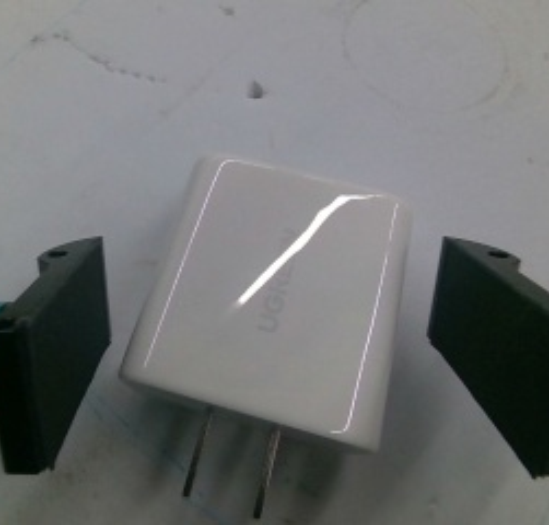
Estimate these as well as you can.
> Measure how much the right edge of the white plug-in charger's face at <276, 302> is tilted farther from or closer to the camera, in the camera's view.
Farther from the camera by 6 deg
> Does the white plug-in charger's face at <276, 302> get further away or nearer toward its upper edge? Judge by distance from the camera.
Further away
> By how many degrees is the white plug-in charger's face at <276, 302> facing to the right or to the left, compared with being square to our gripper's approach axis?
0 deg
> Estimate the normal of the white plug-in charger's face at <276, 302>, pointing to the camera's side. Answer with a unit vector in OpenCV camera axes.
(0.10, -0.37, -0.92)
